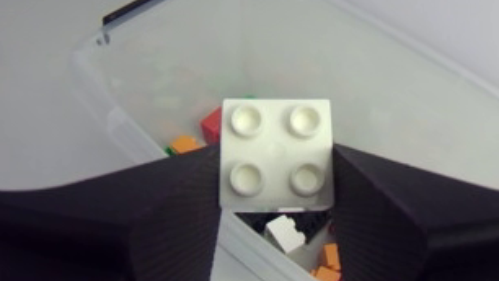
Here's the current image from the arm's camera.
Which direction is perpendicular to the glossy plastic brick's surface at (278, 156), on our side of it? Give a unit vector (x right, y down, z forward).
[-0.06, -0.07, -1.00]

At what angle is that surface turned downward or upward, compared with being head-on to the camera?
1 deg up

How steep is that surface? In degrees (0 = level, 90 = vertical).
30 deg

